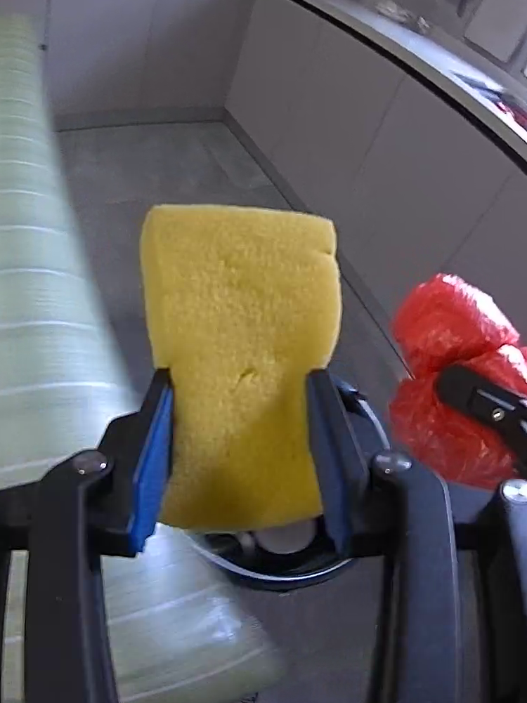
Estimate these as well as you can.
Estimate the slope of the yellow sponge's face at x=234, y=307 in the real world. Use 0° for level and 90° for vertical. 18°
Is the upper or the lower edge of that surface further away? the upper edge
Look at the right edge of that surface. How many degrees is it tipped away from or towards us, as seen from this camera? 10° away from us
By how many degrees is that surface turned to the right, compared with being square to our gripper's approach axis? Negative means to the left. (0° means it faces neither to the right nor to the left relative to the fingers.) 12
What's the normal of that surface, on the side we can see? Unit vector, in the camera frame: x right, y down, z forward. x=0.23, y=-0.25, z=-0.94
